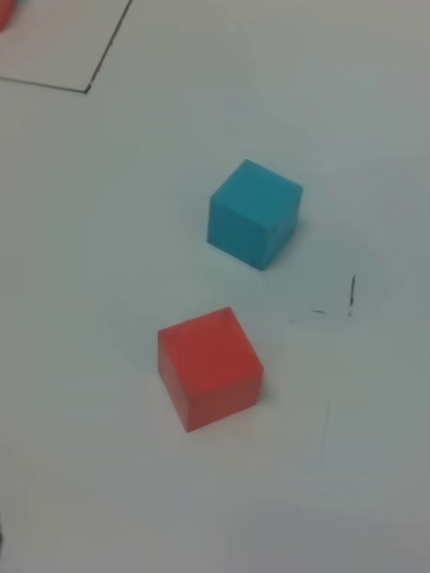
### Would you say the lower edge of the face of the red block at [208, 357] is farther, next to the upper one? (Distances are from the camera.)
no

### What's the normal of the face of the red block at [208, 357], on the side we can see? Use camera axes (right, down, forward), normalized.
[0.07, -0.56, -0.82]

